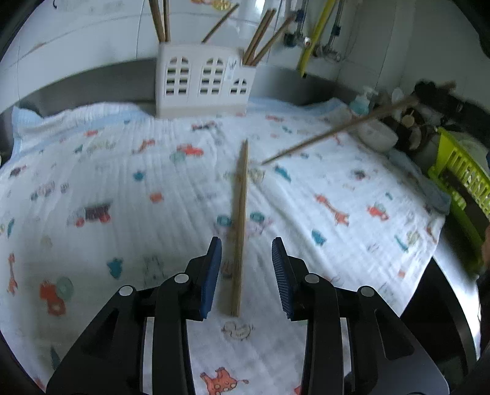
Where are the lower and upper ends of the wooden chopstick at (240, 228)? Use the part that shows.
(235, 316) and (246, 139)
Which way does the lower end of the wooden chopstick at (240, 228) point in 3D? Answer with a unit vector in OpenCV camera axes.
x=-0.04, y=0.71, z=-0.70
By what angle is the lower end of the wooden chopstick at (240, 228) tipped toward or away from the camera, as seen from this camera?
45° toward
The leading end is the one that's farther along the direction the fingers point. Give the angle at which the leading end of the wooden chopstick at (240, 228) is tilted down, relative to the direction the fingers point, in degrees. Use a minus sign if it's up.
-30
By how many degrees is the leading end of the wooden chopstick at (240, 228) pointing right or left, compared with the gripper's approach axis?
2° right
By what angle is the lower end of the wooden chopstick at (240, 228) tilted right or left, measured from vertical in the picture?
4° left
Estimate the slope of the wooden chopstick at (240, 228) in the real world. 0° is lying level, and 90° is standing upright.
1°
